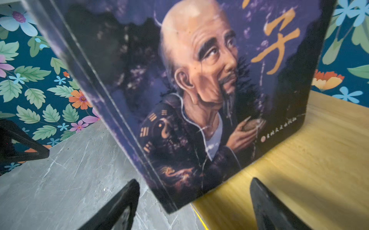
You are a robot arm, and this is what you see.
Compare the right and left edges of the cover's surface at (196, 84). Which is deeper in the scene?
Right
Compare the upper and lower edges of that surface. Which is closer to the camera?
Upper
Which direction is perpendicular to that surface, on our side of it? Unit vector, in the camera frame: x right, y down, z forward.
[0.27, 0.37, -0.89]
